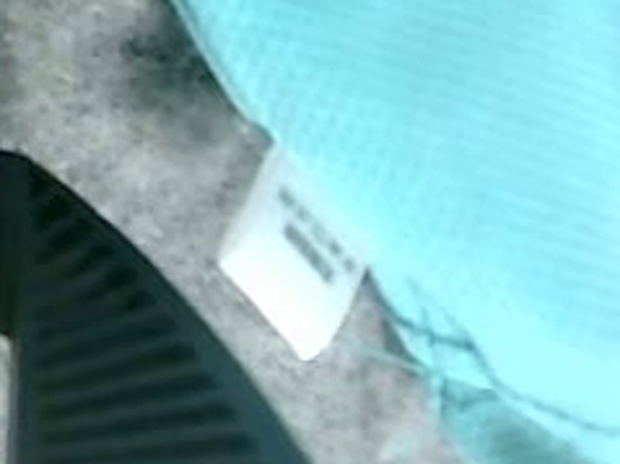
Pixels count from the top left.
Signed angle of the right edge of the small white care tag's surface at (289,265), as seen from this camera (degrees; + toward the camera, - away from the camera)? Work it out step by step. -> Normal (right, down, forward): x=0.45, y=0.16, z=-0.88
Result: -26
